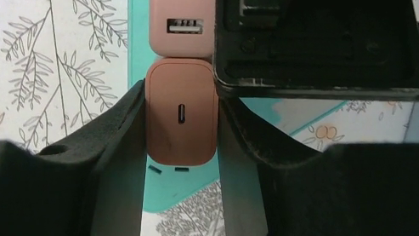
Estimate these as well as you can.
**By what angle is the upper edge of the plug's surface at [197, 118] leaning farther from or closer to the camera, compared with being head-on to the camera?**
Closer to the camera by 16°

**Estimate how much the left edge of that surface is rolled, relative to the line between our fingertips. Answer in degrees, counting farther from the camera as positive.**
-5

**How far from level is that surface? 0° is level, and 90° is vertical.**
10°

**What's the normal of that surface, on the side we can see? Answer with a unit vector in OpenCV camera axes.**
(0.15, 0.27, -0.95)

